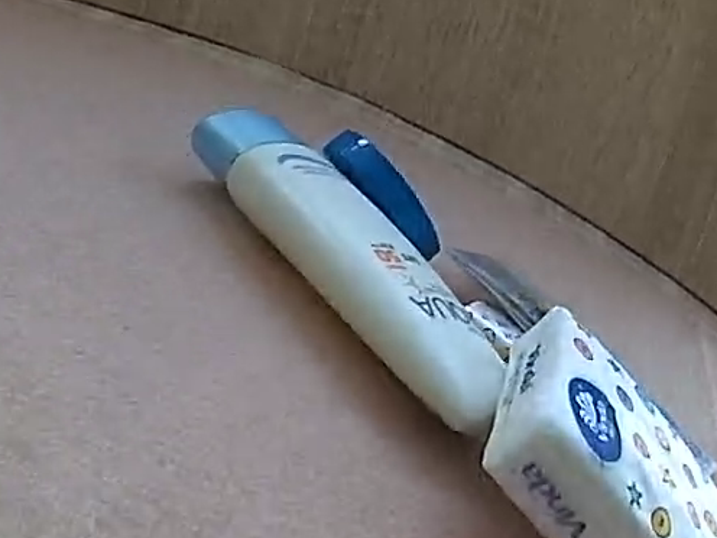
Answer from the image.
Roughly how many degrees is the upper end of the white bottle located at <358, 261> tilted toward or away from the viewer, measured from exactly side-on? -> away by 39°
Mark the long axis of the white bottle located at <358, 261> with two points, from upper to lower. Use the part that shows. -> <208, 113> and <491, 424>
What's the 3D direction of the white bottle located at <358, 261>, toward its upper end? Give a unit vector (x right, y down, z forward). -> x=-0.54, y=-0.59, z=0.60
